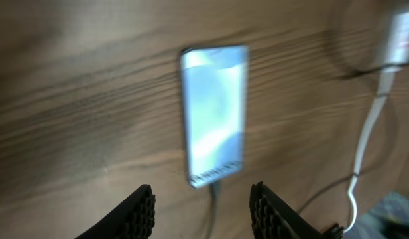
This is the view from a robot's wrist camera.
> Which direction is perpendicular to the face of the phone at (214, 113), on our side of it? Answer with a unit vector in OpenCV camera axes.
(0.52, 0.33, -0.79)
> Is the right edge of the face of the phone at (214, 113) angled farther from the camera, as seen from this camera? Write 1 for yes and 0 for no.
1
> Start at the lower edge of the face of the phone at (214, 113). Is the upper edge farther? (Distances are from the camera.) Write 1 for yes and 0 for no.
0
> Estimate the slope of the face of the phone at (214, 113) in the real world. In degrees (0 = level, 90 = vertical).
1°
